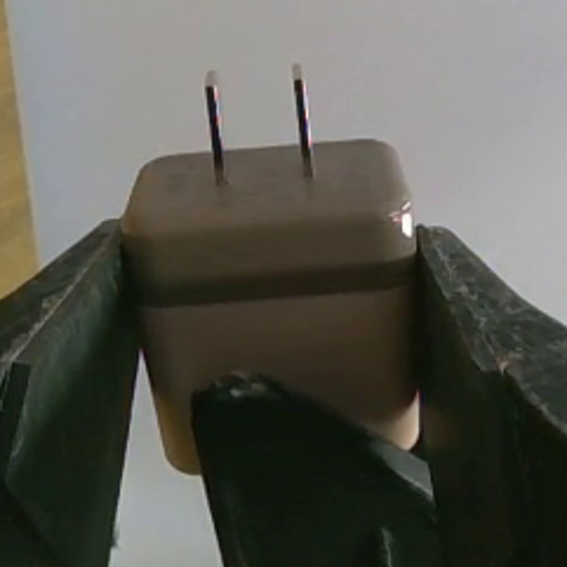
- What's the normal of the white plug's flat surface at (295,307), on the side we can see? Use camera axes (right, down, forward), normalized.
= (-0.05, 0.54, -0.84)
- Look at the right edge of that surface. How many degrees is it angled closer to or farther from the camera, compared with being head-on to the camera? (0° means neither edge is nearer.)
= 3° closer
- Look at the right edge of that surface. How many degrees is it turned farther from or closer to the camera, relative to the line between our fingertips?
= 1° closer
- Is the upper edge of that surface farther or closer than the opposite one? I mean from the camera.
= closer
